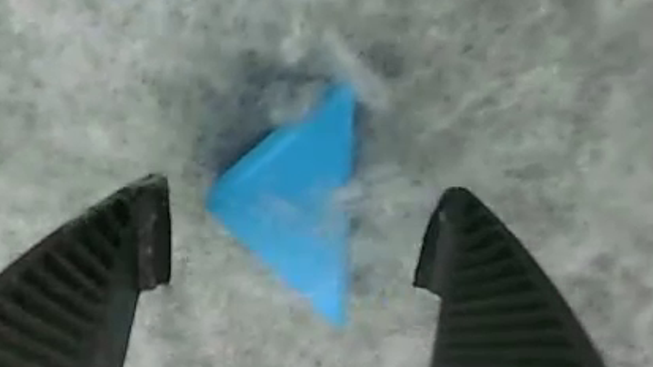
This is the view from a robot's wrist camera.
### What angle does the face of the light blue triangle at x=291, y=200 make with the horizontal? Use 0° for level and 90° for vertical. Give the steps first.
Normal (right, down, forward): (0.14, 0.47, -0.87)
Up: (0.13, 0.49, -0.86)
Result: 1°

